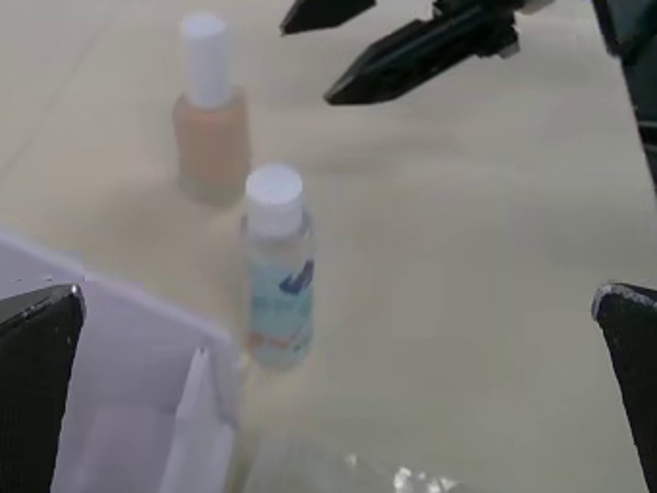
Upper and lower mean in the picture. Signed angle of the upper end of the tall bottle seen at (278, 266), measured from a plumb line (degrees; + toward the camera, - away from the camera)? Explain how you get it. Ends: upper (274, 164); lower (282, 368)
Axis, lower to upper (right, down, forward): [0.01, -0.79, -0.62]
Up: [0.02, -0.72, -0.70]
Result: -6
